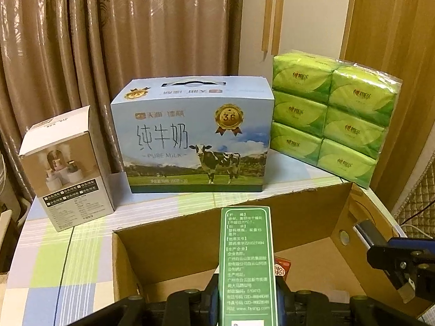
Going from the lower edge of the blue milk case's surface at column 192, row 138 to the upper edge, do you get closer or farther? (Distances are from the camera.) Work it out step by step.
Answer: Normal (right, down, forward): x=-0.02, y=0.56, z=-0.83
Result: Closer
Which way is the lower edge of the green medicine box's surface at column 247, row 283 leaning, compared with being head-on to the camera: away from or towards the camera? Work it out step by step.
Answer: Normal (right, down, forward): x=-0.08, y=-0.75, z=-0.66
Result: Towards
